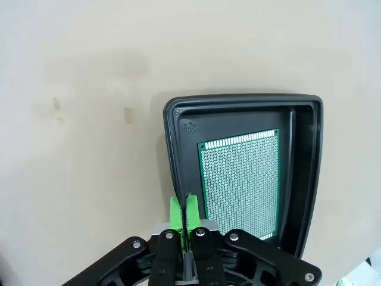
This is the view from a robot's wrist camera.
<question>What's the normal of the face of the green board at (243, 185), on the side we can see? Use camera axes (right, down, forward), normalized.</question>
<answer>[0.22, 0.17, -0.96]</answer>
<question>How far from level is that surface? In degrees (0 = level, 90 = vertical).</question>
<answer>2°</answer>
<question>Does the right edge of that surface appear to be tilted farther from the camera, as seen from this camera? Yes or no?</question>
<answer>yes</answer>
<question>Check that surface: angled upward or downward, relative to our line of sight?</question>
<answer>downward</answer>
